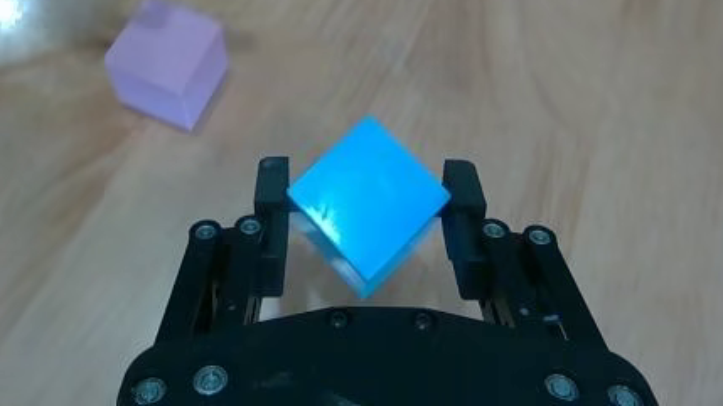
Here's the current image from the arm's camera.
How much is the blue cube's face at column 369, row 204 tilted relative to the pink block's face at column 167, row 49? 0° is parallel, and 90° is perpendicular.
6°
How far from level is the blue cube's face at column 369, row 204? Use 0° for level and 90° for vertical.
7°
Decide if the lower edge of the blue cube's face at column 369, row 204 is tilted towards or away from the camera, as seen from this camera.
towards the camera
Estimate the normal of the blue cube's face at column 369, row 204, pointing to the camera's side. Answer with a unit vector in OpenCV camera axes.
(0.01, -0.25, -0.97)
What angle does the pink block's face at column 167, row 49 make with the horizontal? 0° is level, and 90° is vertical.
2°
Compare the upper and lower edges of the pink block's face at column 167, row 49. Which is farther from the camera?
the upper edge
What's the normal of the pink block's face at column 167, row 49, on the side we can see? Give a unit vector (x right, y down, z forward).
(0.10, -0.31, -0.95)
